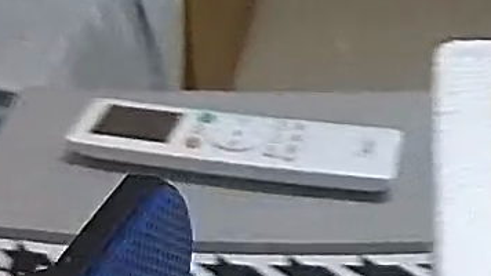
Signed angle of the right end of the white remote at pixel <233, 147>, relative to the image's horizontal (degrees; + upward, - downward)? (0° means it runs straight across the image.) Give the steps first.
Ends: right <400, 165>; left <68, 122>
Result: -7
